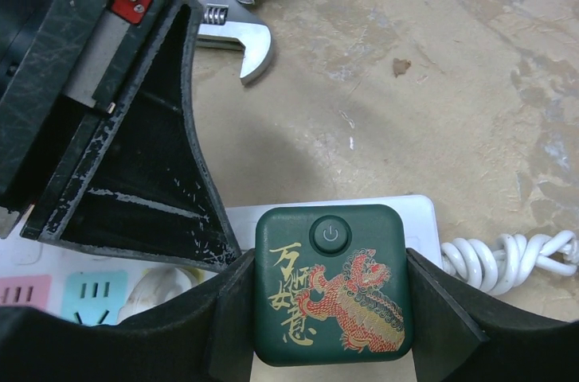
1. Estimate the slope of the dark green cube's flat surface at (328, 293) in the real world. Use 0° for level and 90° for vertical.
3 deg
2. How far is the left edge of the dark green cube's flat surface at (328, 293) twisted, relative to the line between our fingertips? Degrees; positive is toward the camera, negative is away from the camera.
0
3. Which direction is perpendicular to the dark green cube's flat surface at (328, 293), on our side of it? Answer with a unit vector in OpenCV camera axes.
(-0.12, -0.36, -0.93)
